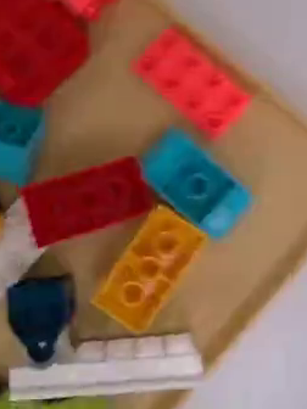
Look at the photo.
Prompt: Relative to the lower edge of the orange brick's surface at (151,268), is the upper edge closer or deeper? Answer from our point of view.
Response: Closer.

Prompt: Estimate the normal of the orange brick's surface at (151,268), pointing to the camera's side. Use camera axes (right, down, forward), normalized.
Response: (0.01, 0.11, -0.99)

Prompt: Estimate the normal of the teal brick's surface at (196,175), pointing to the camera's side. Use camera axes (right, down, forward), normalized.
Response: (-0.02, 0.07, -1.00)

